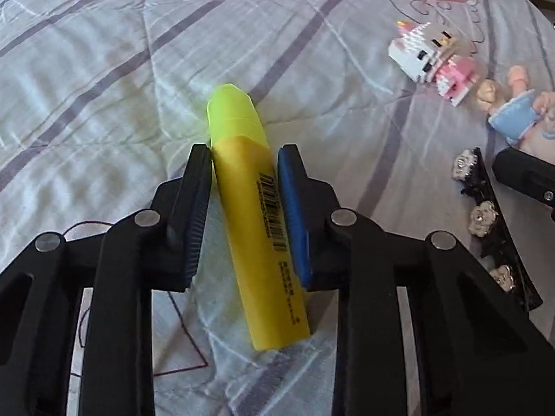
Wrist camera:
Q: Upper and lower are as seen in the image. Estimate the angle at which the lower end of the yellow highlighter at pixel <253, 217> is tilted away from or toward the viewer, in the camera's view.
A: 14 deg toward the viewer
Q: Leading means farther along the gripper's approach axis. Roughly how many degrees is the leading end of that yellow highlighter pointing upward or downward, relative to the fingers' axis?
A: 36 deg upward
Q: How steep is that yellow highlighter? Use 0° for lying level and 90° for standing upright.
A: 6 deg
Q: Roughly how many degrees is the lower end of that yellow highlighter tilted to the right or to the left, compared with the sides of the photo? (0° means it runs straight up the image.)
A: 12 deg to the right
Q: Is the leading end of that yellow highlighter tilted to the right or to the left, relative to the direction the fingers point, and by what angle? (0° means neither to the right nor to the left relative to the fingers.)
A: 12 deg to the left
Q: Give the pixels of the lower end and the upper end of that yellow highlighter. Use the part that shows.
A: <281, 347> and <227, 84>
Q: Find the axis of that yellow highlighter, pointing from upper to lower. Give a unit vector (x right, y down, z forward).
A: (0.22, 0.95, -0.22)
